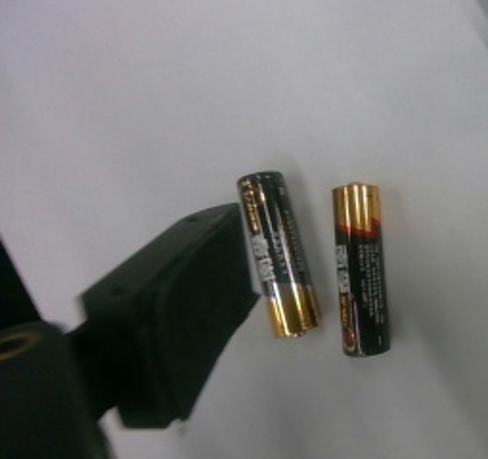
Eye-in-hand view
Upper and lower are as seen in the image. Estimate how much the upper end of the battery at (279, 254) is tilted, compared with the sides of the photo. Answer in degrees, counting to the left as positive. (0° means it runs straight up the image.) 14
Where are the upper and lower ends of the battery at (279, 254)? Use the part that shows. (258, 173) and (300, 335)
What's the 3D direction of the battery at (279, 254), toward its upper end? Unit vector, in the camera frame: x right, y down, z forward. [-0.23, -0.97, 0.13]
